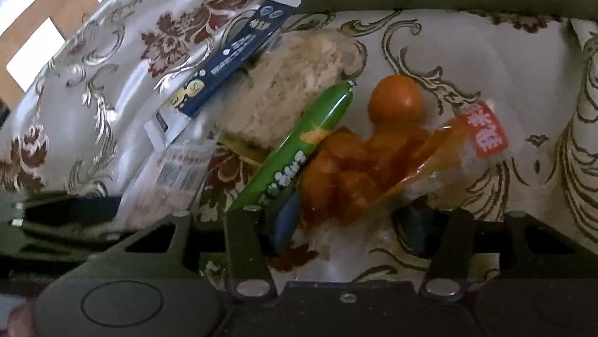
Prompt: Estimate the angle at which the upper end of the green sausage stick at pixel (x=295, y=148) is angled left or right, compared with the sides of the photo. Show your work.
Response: Ends: upper (x=351, y=80); lower (x=240, y=216)
Result: Right by 39°

